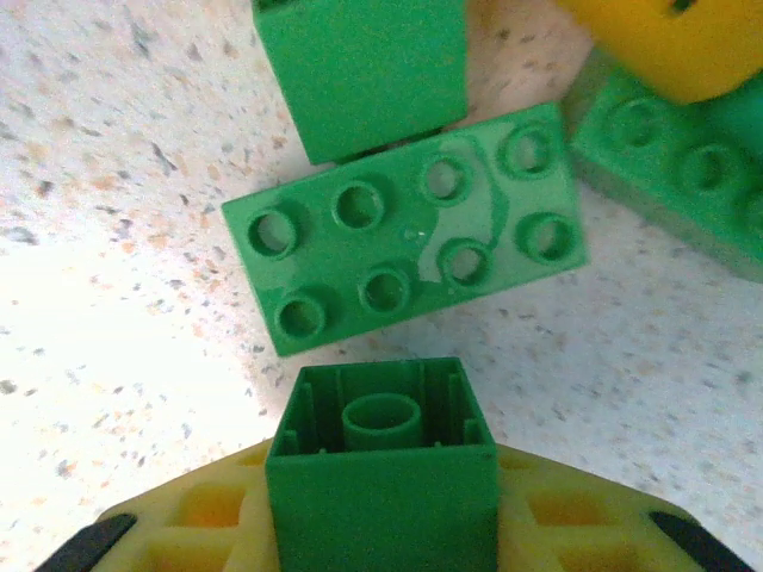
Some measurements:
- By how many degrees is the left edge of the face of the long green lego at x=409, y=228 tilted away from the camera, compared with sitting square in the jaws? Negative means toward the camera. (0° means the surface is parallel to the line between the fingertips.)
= -4
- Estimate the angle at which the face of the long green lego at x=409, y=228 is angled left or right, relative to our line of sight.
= 6° right
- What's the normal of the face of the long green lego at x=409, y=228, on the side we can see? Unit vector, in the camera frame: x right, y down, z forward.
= [0.05, 0.20, -0.98]
